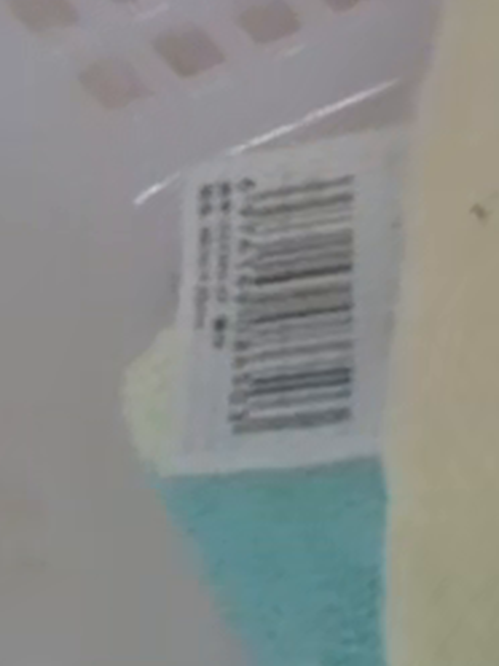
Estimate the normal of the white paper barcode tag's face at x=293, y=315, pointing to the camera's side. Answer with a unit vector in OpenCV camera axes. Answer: (-0.53, -0.23, -0.82)
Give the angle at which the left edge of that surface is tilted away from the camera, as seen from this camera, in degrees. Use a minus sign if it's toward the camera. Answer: 32
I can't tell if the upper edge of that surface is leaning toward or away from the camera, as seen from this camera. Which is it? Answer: away from the camera
